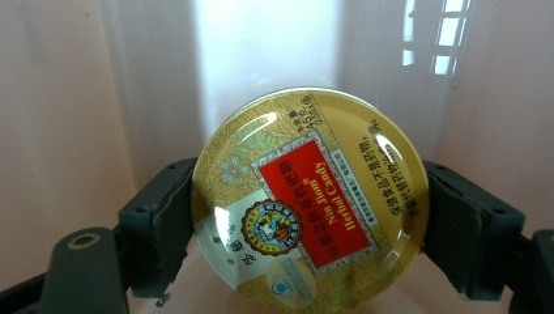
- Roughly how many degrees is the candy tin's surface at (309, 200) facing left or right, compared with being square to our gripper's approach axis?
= Left by 5 degrees.
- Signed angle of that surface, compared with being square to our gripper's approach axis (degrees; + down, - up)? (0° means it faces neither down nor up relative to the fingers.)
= -5
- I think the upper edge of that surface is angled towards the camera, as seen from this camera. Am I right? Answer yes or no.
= Yes.
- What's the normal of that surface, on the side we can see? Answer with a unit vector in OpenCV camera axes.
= (-0.08, 0.22, -0.97)
